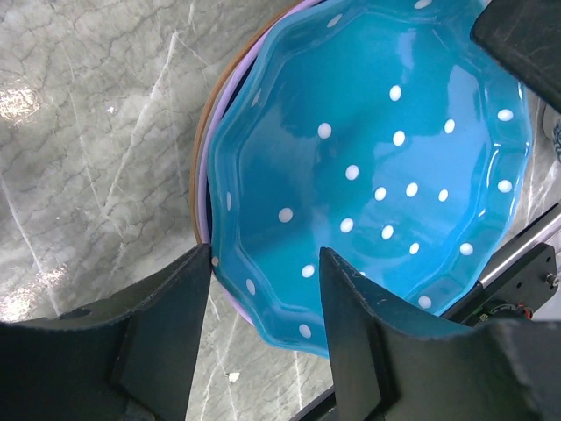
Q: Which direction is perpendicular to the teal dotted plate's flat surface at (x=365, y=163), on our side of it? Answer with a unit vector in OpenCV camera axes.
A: [0.38, 0.31, -0.87]
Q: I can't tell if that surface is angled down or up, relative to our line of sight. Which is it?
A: Down
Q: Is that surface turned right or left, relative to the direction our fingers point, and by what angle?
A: 26 degrees right
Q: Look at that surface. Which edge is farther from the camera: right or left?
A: Right
